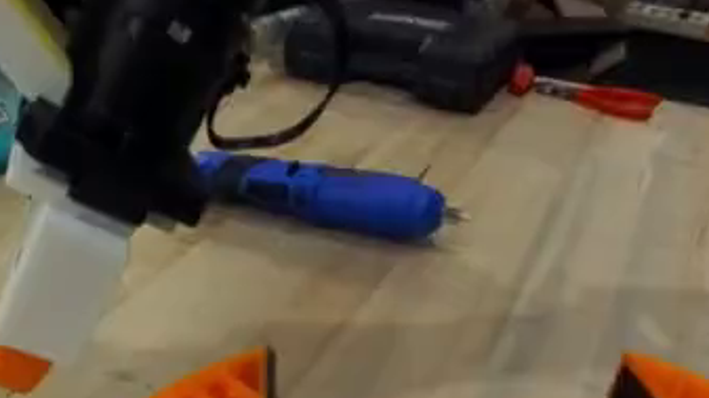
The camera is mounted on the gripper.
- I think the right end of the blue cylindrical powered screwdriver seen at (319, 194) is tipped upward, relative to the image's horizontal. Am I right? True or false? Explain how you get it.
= Ends: right (443, 218); left (196, 170)
Result: False
